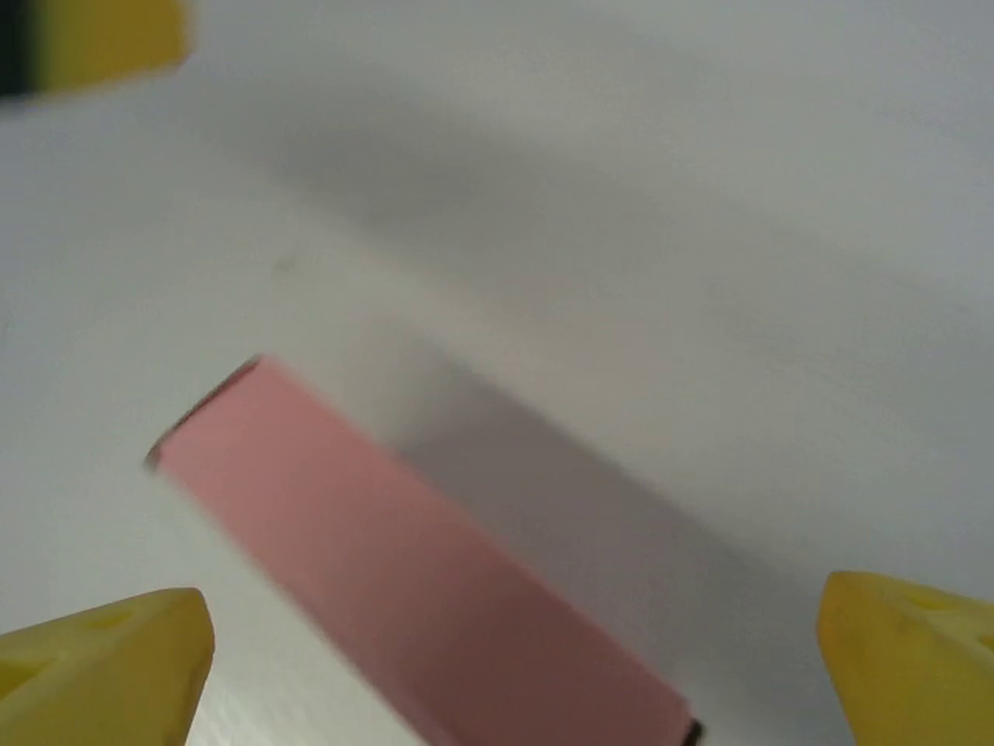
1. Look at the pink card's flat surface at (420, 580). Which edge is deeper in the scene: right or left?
the left edge
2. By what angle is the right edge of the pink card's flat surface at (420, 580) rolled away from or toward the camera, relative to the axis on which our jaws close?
4 deg toward the camera
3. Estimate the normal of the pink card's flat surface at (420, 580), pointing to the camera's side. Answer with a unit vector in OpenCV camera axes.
[-0.09, -0.44, -0.89]
